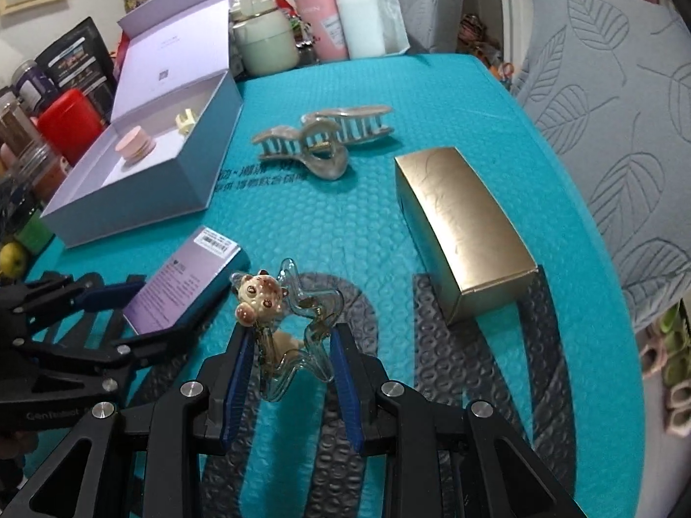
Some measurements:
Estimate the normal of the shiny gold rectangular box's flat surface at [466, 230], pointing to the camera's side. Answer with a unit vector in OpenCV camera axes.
[-0.14, -0.57, -0.81]

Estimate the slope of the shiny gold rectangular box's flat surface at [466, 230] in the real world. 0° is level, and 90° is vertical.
1 degree

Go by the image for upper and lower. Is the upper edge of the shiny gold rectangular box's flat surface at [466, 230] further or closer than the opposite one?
further

